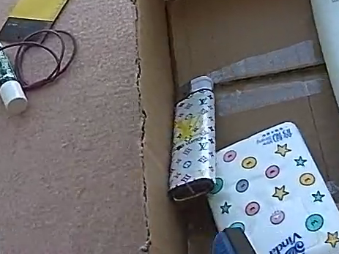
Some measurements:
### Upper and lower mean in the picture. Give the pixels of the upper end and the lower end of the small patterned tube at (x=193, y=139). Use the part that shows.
(x=197, y=75) and (x=188, y=202)

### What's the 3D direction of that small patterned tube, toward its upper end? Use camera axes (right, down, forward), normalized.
[0.08, -0.66, 0.75]

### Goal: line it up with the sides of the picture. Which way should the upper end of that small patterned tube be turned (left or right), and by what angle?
turn it 4° left

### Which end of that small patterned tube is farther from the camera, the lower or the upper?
the upper end

